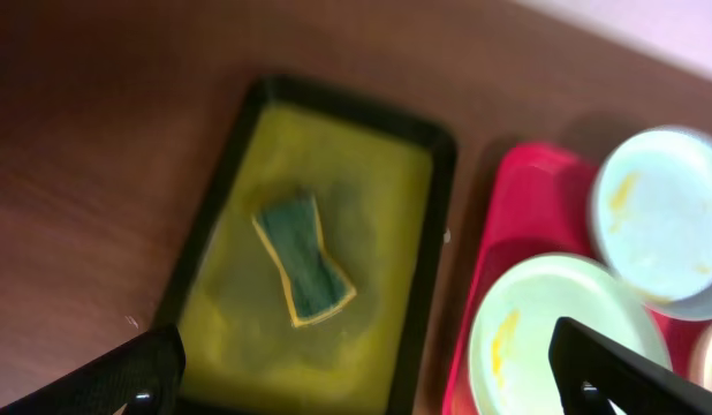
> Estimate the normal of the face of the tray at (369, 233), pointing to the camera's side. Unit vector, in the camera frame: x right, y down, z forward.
x=0.16, y=-0.30, z=-0.94
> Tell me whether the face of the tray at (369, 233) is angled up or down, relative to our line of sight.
up
